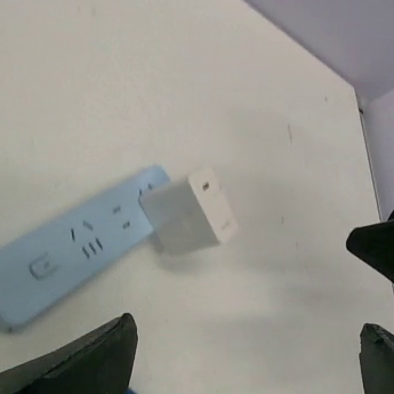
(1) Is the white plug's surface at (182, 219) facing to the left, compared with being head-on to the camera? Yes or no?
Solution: Yes
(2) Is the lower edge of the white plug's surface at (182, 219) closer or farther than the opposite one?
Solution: Farther
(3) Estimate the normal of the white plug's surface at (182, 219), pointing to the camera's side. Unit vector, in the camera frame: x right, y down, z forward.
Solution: x=-0.57, y=0.39, z=-0.73
